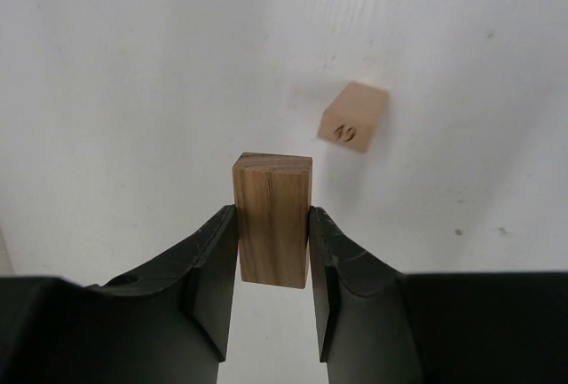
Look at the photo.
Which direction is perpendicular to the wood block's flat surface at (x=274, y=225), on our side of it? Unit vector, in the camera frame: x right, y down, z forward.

x=-0.18, y=0.51, z=-0.84

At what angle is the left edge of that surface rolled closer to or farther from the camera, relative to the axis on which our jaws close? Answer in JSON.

{"direction": "farther", "degrees": 10}

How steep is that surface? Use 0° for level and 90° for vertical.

9°

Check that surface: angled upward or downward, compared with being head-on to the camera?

down

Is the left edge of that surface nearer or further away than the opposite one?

further away

